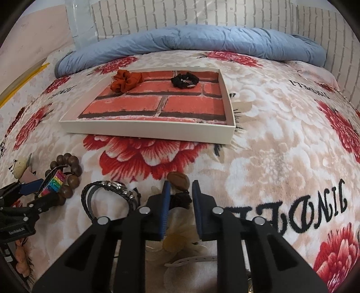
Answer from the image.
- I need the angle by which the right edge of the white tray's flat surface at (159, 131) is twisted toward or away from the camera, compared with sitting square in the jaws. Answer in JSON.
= {"direction": "toward", "degrees": 9}
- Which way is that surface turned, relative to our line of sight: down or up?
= Down
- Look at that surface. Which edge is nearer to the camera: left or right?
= The right edge
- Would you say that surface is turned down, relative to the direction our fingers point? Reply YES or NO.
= YES
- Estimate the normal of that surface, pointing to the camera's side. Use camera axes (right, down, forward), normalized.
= (-0.15, 0.78, -0.61)
